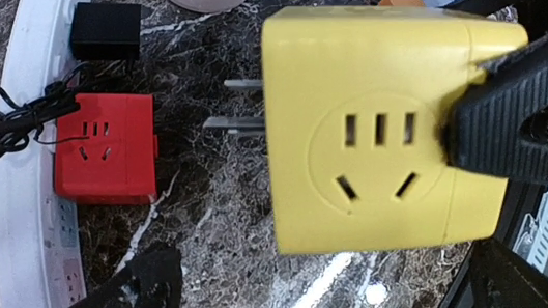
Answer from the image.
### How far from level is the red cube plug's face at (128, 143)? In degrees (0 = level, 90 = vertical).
1 degree.

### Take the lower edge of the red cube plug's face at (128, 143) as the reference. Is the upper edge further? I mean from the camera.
Yes.

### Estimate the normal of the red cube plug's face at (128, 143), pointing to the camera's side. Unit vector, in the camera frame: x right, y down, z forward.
(0.29, -0.24, -0.92)

